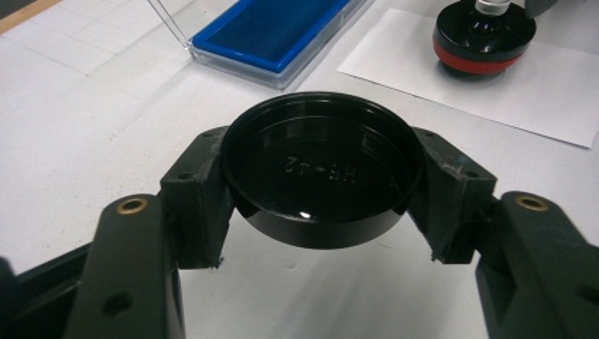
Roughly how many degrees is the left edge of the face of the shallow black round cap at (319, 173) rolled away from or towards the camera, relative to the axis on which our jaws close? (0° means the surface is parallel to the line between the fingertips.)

1 degree towards

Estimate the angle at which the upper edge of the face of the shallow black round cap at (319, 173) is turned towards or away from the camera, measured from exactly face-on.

42 degrees away

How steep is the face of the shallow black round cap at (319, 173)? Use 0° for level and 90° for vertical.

11 degrees

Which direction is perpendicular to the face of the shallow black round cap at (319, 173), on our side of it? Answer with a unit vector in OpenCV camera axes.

x=0.03, y=-0.67, z=-0.74

